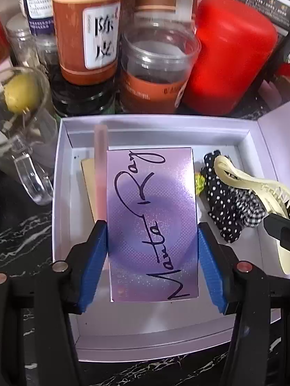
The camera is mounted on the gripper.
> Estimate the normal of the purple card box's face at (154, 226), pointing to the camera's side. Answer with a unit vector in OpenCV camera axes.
[0.01, -0.11, -0.99]
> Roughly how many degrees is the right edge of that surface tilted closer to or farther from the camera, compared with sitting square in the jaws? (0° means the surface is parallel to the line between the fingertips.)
1 degree farther from the camera
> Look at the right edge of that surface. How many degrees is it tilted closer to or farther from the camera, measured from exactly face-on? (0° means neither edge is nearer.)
3 degrees farther from the camera
